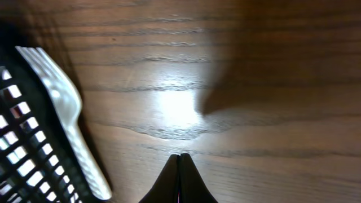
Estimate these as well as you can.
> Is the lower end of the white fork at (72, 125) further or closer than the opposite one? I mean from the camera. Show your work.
Ends: lower (104, 201); upper (39, 43)
Axis, upper to lower (right, down, forward): [0.04, 0.87, 0.49]
Result: Further
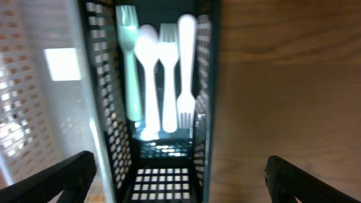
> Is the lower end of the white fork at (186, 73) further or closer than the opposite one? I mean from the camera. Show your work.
Ends: lower (186, 128); upper (187, 14)
Axis, upper to lower (right, down, forward): [0.01, 0.93, 0.37]
Result: Further
